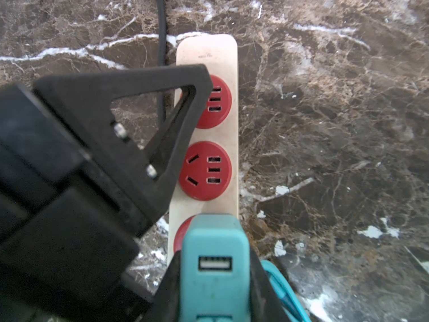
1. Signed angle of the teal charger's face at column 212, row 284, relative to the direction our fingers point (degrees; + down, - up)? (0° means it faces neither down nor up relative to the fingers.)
-37
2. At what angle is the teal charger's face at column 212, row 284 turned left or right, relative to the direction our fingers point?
Left by 1°
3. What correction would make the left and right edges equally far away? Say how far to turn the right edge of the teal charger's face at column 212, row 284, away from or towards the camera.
Turn it away from the camera by 1°
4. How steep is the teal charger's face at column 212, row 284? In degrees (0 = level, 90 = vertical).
9°
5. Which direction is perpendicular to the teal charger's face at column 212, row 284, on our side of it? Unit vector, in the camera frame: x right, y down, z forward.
(-0.01, -0.14, -0.99)
